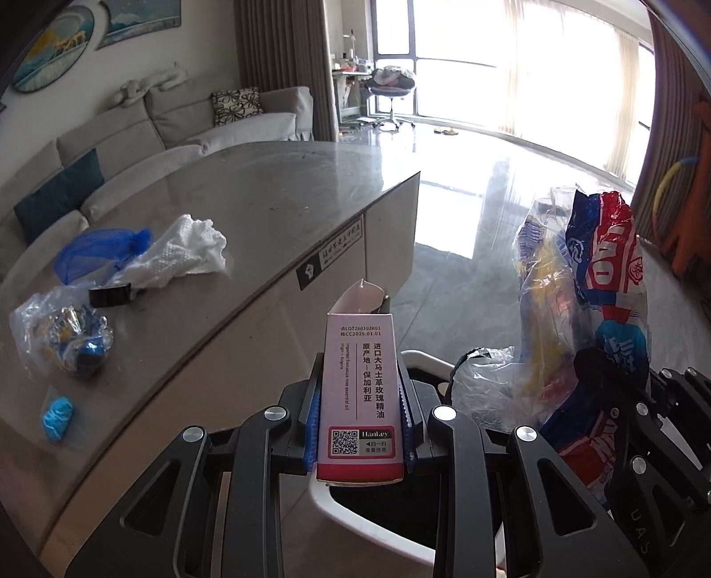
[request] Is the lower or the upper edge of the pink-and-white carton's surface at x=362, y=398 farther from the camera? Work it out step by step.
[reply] Normal (right, down, forward): [-0.03, -0.68, -0.73]
Result: Upper.
